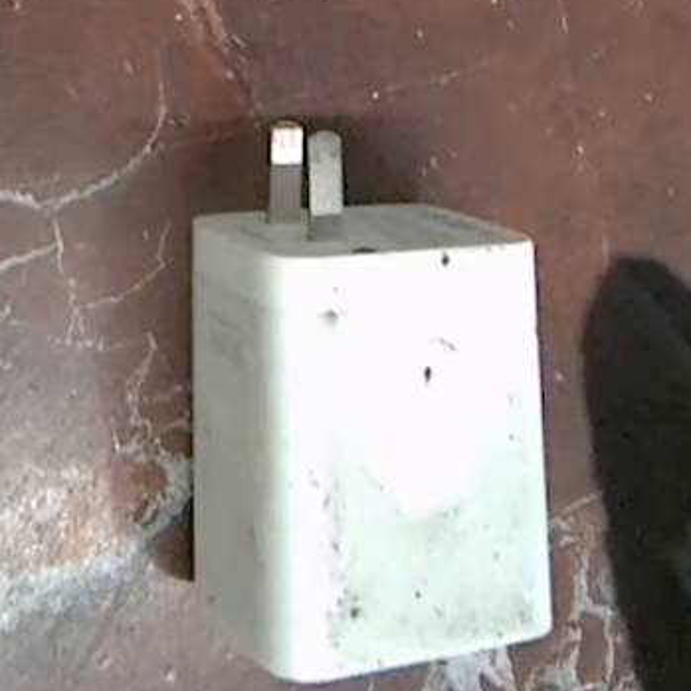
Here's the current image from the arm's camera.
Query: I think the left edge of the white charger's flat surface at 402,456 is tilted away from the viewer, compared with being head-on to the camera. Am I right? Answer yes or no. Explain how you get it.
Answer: Normal (right, down, forward): [0.57, 0.22, -0.79]
Result: No
